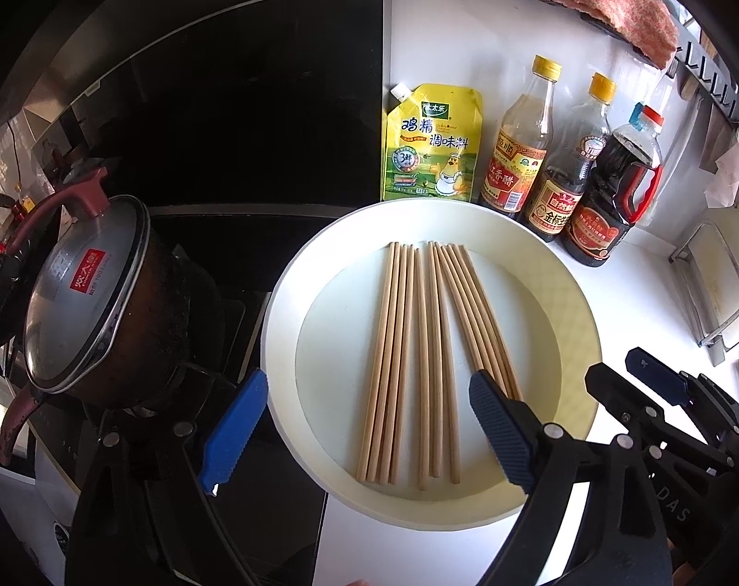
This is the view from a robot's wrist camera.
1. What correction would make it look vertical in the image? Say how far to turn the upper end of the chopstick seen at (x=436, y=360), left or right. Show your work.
Ends: upper (x=430, y=242); lower (x=435, y=477)
Result: Turn it 1° right.
